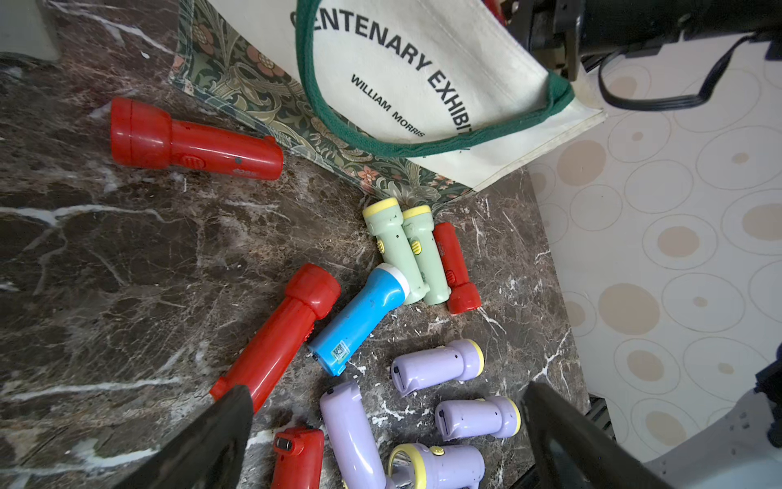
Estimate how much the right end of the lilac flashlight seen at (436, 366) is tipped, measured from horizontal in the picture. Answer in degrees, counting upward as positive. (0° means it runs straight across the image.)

16

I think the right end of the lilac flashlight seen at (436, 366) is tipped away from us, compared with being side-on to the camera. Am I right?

yes

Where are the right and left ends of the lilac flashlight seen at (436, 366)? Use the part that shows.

(482, 353) and (391, 379)

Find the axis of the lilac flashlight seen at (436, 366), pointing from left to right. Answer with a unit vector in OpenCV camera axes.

x=0.83, y=0.03, z=0.56

